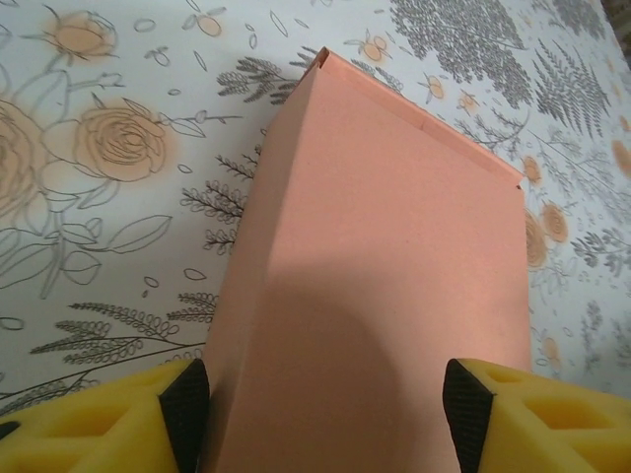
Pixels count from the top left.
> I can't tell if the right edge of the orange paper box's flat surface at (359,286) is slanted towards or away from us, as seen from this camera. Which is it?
Away from us
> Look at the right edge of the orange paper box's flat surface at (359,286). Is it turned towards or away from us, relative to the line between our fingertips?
Away from us
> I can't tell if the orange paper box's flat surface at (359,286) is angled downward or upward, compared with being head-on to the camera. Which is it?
Upward
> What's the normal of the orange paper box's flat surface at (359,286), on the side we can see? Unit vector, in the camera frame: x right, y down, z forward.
(0.48, -0.25, -0.84)
